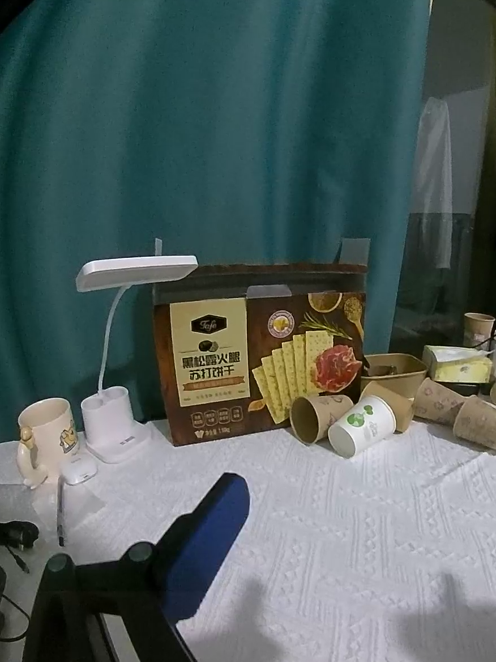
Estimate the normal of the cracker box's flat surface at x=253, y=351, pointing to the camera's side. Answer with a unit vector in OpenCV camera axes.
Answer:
(0.20, 0.22, -0.96)
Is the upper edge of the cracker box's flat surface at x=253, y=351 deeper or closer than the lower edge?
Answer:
closer
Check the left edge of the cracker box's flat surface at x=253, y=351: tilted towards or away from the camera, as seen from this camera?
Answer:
towards
